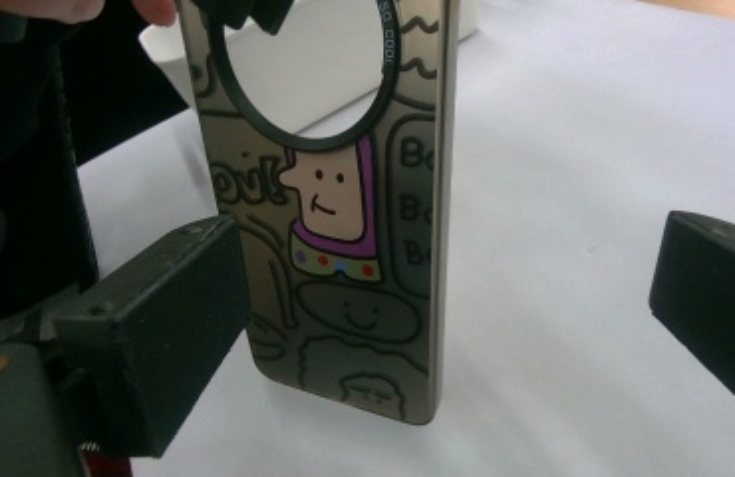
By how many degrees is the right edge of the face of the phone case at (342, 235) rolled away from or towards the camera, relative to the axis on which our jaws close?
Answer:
19° towards
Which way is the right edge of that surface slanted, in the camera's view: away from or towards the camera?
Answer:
towards
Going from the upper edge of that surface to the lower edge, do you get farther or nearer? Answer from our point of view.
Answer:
farther
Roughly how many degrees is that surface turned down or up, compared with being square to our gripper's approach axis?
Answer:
8° down
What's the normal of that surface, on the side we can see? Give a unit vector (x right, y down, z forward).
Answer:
x=-0.42, y=0.41, z=-0.81
